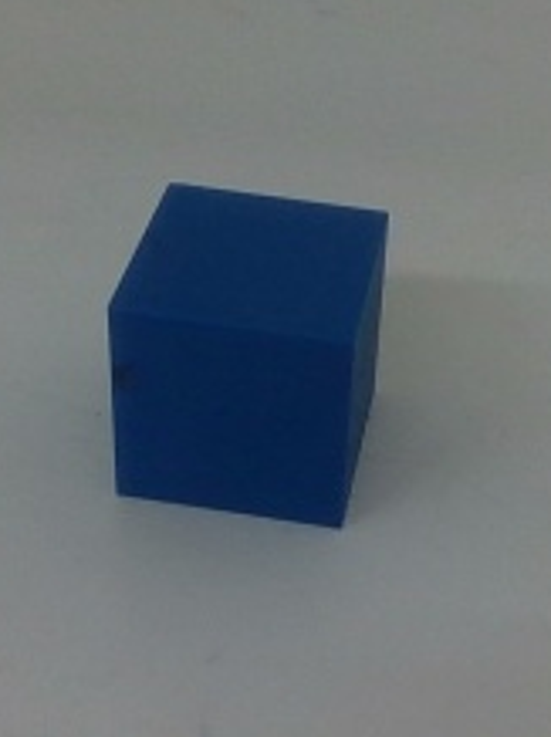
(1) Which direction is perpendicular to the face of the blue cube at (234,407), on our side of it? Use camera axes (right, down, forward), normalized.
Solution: x=-0.19, y=0.61, z=-0.77
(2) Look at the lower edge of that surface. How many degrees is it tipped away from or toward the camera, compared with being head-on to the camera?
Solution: away from the camera by 40 deg
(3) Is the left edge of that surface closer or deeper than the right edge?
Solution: deeper
